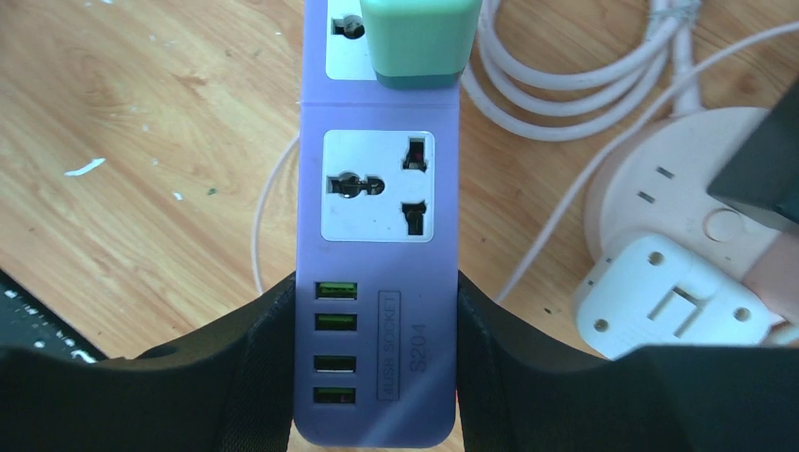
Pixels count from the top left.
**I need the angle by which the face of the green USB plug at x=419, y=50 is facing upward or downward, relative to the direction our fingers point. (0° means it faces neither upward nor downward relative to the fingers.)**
Down by 30 degrees

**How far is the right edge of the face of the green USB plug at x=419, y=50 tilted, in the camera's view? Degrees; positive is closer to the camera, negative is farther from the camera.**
-1

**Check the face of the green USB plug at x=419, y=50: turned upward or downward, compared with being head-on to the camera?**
Down

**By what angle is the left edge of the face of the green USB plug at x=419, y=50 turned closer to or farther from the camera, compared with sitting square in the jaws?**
0 degrees

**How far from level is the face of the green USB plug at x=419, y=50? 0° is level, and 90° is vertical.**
70 degrees

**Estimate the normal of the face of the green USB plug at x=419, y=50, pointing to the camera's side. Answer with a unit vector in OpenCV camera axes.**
x=-0.01, y=0.99, z=-0.17

